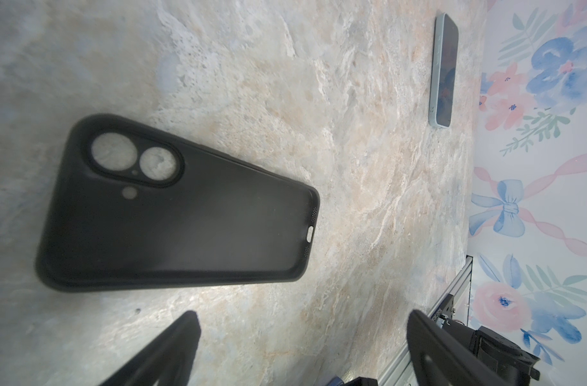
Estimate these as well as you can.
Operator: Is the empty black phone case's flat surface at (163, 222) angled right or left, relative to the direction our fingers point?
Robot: right
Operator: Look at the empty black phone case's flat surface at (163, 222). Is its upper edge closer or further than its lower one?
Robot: closer
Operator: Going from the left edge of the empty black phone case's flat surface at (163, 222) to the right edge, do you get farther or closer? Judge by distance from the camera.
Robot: farther
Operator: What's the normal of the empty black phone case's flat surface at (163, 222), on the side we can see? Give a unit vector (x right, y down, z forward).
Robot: x=0.62, y=0.08, z=-0.78
